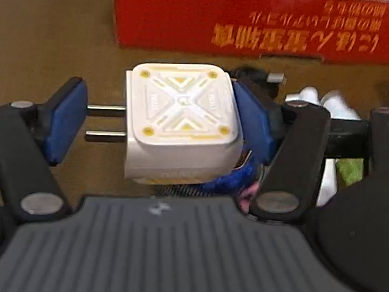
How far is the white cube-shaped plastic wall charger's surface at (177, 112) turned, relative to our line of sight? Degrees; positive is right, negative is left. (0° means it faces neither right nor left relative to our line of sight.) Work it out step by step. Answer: Normal (right, down, forward): x=0.06, y=-0.56, z=-0.83
Result: 2
